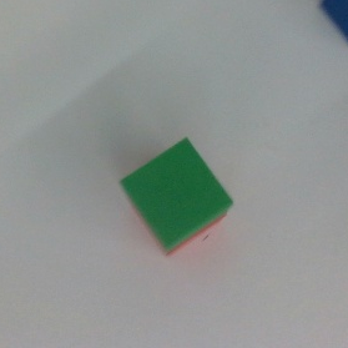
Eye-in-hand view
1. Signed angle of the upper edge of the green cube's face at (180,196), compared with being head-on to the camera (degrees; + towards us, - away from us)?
-3
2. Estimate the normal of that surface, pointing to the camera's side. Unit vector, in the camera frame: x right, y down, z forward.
[-0.03, -0.09, -1.00]
